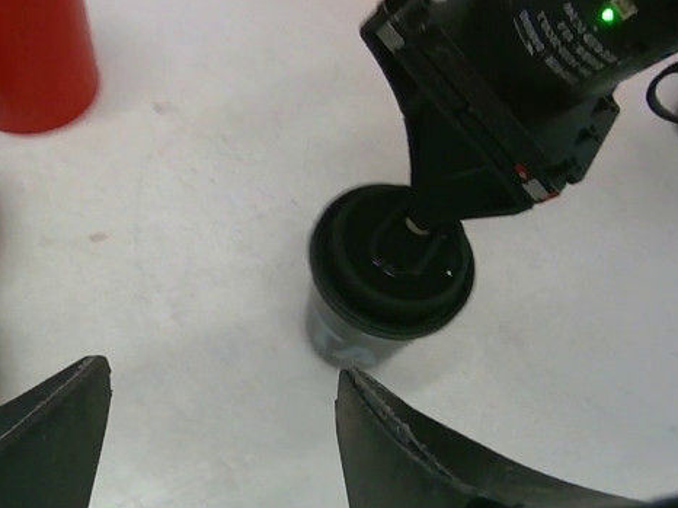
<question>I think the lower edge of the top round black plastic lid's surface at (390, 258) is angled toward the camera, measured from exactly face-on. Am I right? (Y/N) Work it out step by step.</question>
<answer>Normal (right, down, forward): [0.23, -0.40, -0.89]
Result: Y</answer>
